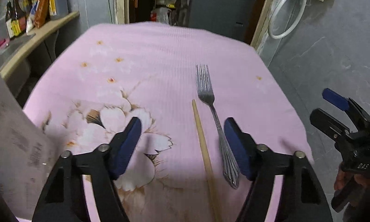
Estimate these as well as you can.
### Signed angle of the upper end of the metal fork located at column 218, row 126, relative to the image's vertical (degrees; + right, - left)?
-18

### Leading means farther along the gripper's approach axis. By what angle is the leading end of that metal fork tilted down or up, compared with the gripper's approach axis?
30° up.

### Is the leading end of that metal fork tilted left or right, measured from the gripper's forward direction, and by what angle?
10° left.

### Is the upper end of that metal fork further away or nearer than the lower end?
Further away.

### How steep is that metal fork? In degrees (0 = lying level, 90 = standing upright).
1°.

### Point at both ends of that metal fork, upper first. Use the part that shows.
column 197, row 65 and column 236, row 188

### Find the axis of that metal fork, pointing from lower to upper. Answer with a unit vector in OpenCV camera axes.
x=-0.16, y=-0.82, z=0.54

